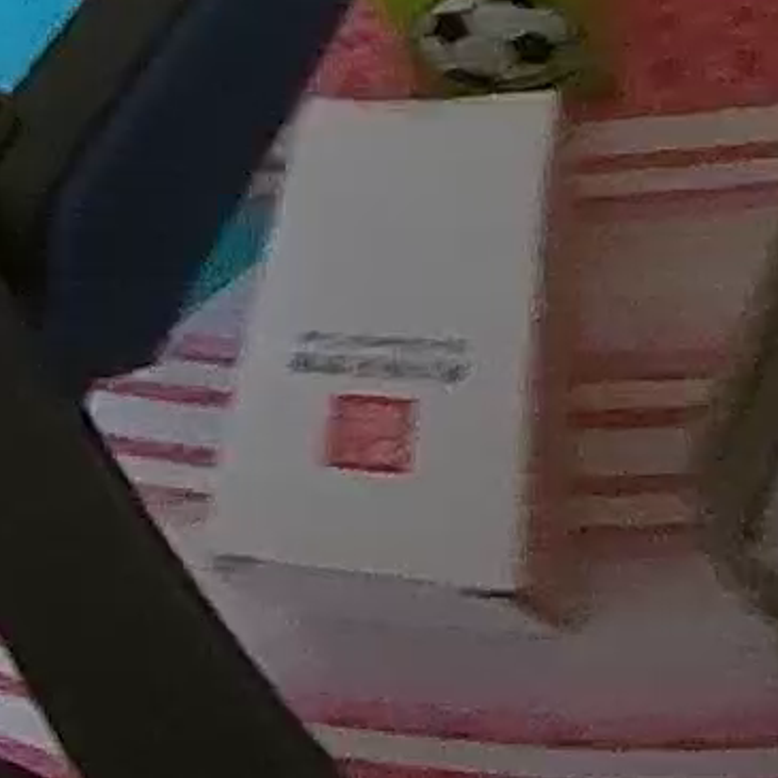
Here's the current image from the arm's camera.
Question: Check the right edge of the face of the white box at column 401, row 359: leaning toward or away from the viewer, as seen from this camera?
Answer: Toward.

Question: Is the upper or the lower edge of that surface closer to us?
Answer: Lower.

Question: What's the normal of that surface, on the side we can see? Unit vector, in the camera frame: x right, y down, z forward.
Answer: [-0.35, -0.40, -0.84]

